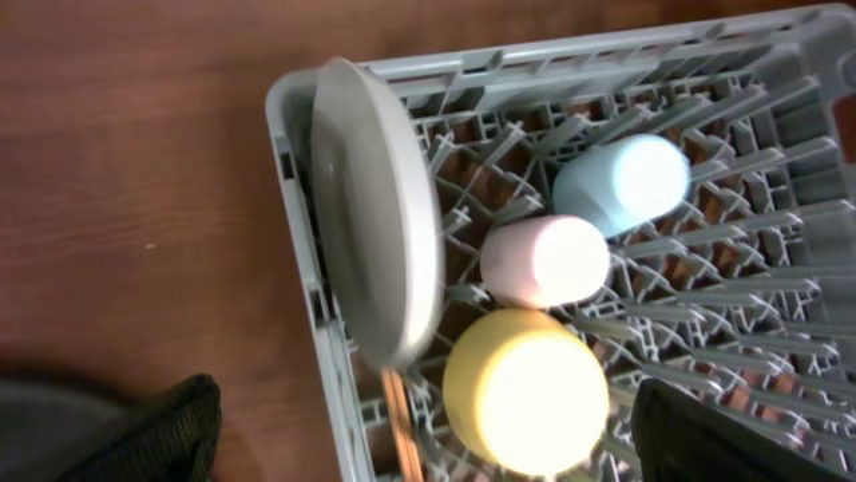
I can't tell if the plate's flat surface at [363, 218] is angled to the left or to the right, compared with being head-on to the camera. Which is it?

to the left

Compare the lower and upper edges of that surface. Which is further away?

the lower edge

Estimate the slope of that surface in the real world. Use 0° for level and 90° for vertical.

69°

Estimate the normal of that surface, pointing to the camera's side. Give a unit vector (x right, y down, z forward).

(-0.85, 0.17, -0.50)

